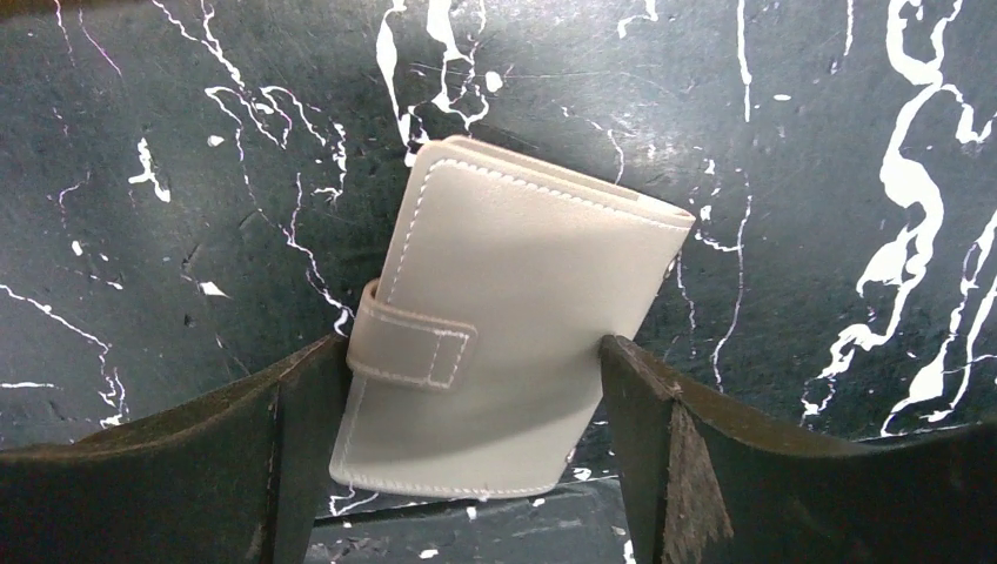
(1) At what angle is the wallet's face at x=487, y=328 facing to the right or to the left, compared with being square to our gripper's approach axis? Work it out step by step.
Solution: Normal (right, down, forward): x=0.21, y=0.39, z=-0.90
Fingers: x=-0.01, y=-0.76, z=0.65
Result: right by 13 deg
